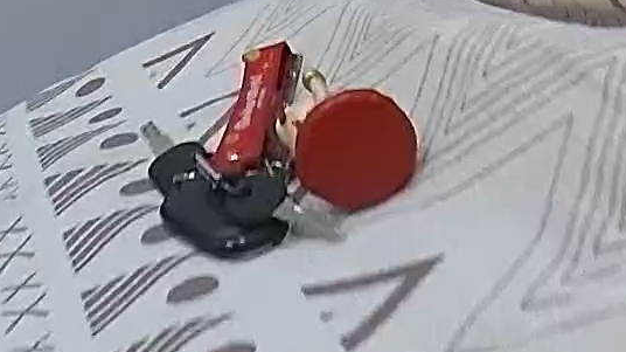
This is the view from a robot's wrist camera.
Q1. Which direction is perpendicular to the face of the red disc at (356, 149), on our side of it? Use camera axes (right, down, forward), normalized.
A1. (0.10, 0.18, -0.98)

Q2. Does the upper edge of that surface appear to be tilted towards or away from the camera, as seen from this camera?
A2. towards the camera

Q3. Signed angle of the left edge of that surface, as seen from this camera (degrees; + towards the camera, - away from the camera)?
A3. 8

